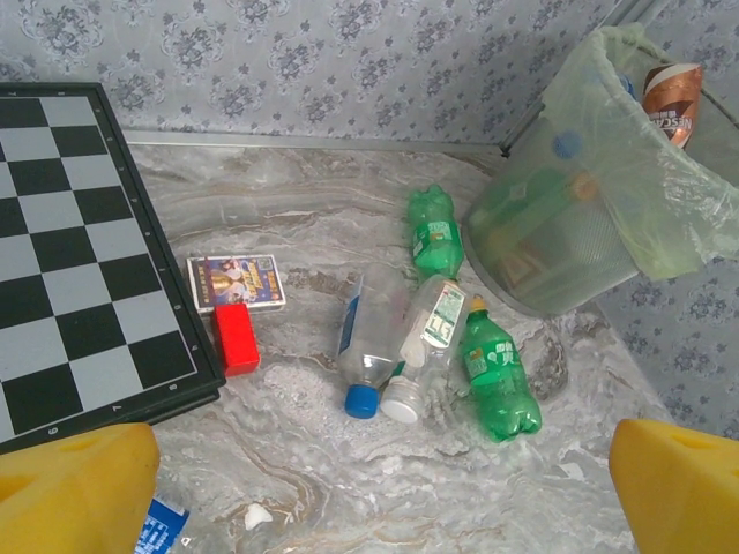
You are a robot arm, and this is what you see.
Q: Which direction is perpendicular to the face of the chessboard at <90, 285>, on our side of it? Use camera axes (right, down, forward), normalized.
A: [0.40, -0.52, -0.76]
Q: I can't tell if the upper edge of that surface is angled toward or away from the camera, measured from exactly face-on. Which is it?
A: away
